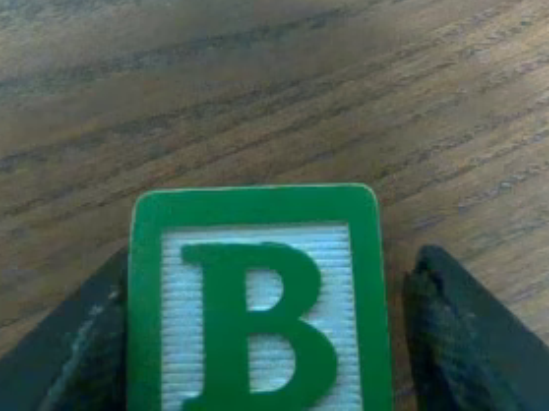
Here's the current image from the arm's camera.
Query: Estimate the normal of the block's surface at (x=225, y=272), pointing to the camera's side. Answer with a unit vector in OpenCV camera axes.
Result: (-0.03, -0.09, -1.00)
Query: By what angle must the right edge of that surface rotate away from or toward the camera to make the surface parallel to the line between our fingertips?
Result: turn it away from the camera by 2°
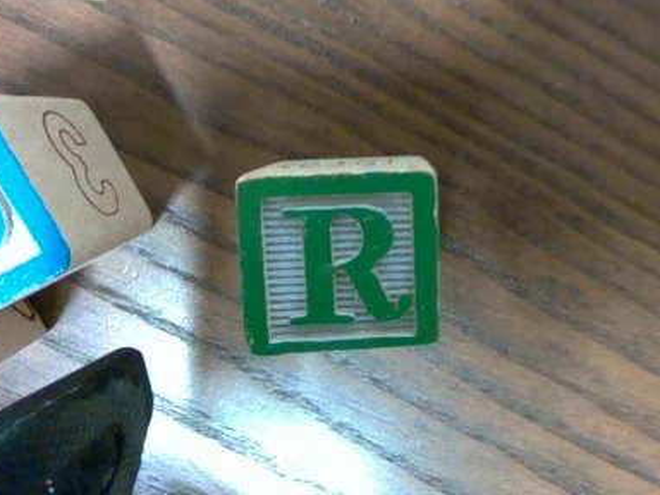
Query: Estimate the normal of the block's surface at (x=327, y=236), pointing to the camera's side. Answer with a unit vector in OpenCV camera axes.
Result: (-0.11, 0.25, -0.96)
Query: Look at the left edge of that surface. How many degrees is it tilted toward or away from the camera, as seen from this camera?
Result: away from the camera by 7°
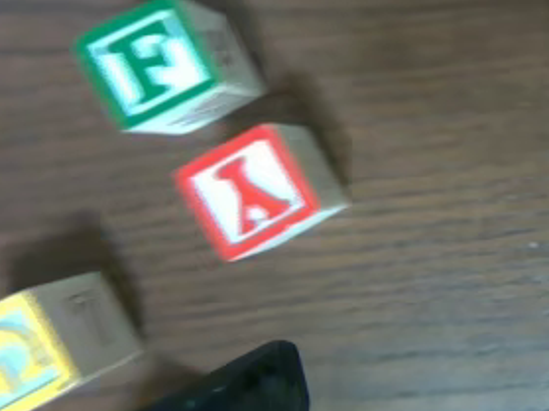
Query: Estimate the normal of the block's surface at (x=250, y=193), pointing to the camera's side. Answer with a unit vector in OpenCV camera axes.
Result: (-0.35, 0.10, -0.93)
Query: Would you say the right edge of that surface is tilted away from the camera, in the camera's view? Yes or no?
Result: no
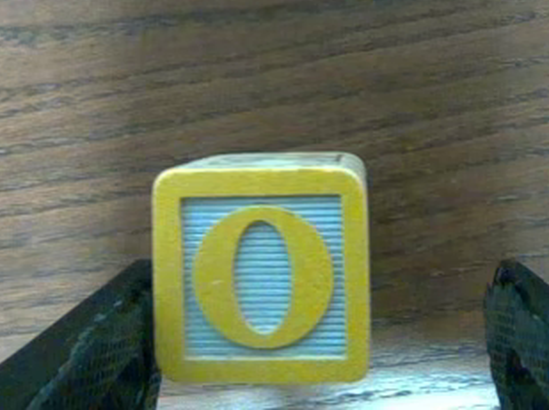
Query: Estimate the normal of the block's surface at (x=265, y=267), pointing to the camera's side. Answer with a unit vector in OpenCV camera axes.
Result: (-0.16, 0.16, -0.97)
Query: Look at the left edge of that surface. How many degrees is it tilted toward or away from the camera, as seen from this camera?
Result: away from the camera by 11°
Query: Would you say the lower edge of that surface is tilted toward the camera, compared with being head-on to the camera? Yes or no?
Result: no
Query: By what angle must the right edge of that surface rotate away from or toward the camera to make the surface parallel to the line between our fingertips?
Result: turn it away from the camera by 5°
